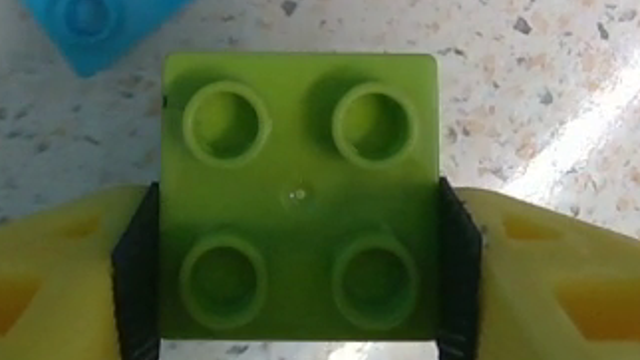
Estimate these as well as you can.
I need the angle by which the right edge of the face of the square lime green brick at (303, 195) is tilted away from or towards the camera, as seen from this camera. 0 degrees
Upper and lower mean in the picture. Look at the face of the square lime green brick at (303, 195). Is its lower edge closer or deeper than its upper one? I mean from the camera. Deeper
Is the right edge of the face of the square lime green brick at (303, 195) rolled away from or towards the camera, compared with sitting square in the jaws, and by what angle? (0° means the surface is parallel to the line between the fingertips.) Away from the camera by 1 degree
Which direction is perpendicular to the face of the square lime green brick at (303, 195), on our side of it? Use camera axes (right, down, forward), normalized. x=0.03, y=0.12, z=-0.99
